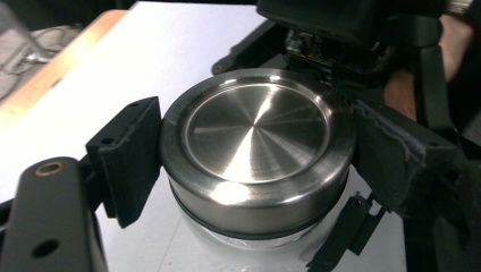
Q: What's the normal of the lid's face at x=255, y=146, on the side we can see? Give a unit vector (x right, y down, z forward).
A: (-0.08, -0.62, -0.78)
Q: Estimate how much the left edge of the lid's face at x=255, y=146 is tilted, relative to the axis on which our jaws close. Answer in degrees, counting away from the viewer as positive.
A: 4
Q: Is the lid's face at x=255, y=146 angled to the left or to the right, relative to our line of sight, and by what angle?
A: To the left by 2°.
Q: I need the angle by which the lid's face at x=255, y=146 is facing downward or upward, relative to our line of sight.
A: Upward by 36°.
